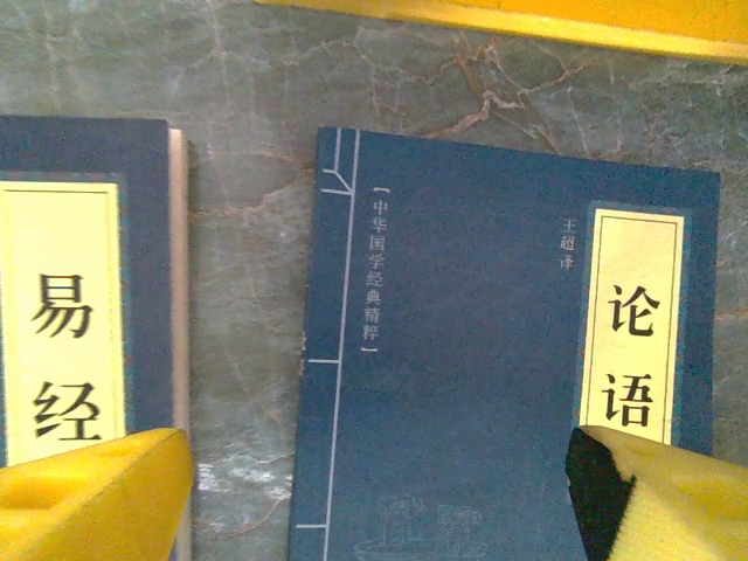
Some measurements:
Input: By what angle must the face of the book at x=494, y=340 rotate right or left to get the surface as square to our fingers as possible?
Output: turn it left by 10°
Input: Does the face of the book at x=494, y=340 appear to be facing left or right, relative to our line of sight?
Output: right
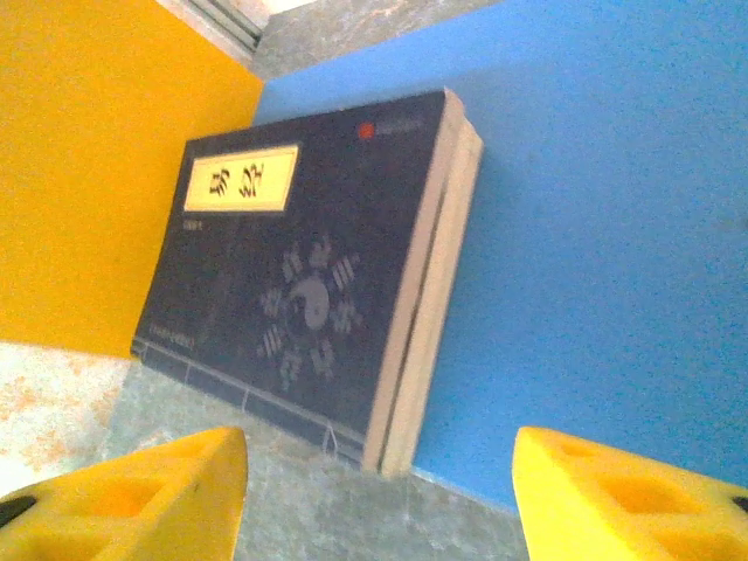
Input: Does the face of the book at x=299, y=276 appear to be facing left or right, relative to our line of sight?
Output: left
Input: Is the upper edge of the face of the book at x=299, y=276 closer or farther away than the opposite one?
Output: farther away
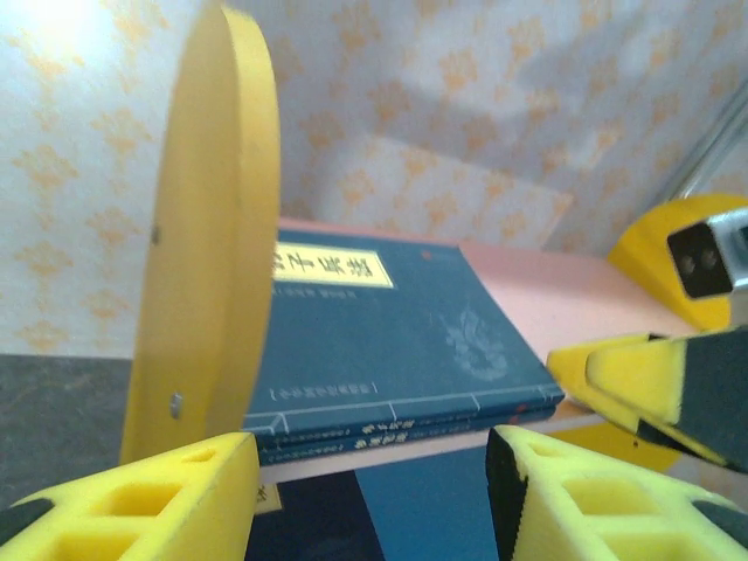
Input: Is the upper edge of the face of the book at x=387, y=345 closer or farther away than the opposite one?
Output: farther away
